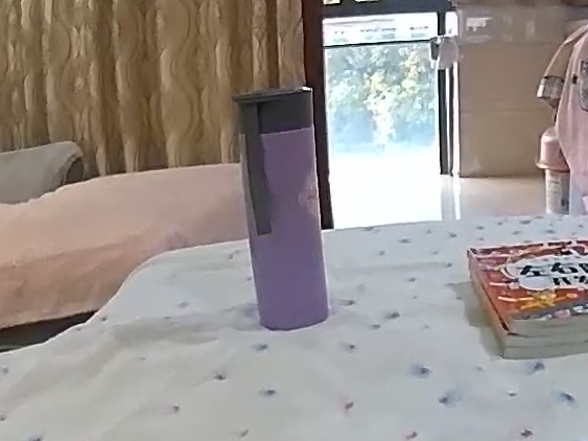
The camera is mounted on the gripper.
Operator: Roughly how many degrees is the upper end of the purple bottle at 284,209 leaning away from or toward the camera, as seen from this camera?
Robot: 13 degrees toward.
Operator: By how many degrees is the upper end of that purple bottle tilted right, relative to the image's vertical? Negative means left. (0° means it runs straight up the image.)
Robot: -3
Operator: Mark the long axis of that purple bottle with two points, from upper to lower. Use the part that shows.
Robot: 281,88 and 293,329
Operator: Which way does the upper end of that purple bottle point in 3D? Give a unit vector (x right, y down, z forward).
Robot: x=-0.06, y=-0.97, z=-0.24
